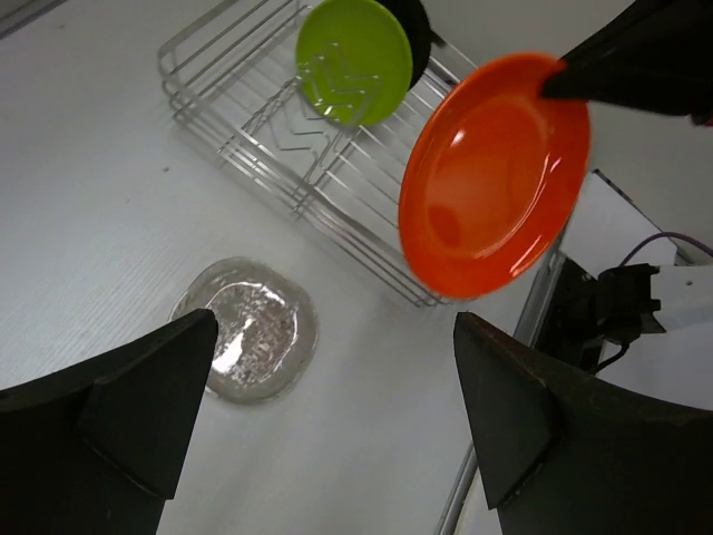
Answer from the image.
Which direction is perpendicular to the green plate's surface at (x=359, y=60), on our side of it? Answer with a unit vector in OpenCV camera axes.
x=-0.31, y=0.55, z=-0.78
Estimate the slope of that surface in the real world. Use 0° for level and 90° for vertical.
66°
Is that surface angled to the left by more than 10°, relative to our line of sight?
Yes
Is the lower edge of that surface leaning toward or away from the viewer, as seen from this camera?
Away
